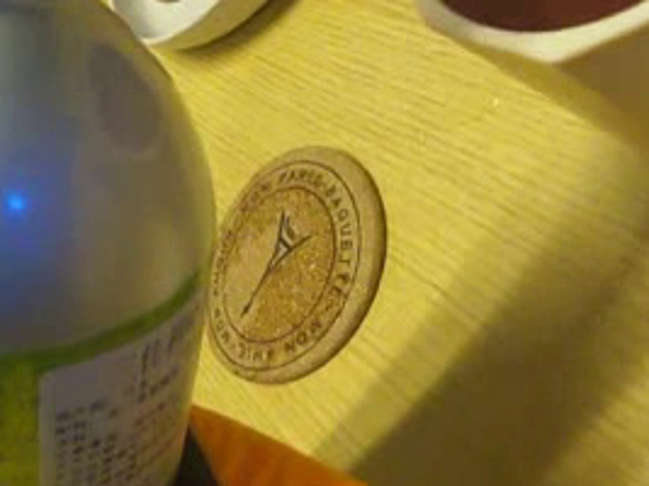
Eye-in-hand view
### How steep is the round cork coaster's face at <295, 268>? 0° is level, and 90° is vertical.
3°.

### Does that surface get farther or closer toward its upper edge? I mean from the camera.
Farther.

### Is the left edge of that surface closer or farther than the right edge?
Farther.

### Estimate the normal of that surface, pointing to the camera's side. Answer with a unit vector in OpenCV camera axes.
(-0.69, -0.20, -0.70)

